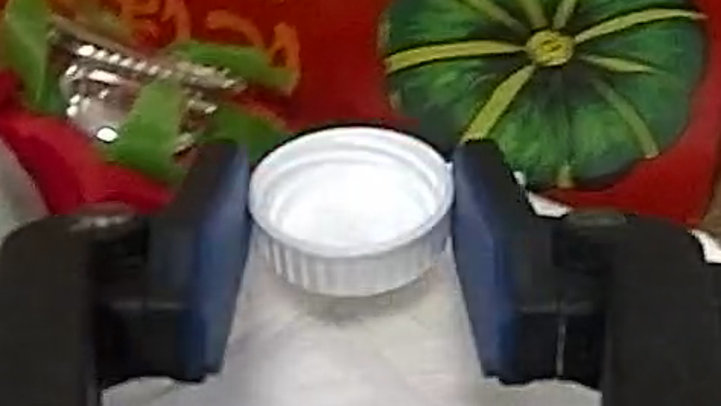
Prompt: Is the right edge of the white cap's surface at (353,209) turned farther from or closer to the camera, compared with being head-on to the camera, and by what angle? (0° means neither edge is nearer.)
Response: closer by 3°

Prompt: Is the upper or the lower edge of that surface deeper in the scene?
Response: upper

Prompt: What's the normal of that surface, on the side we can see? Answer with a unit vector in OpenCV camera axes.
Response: [-0.03, -0.74, -0.67]

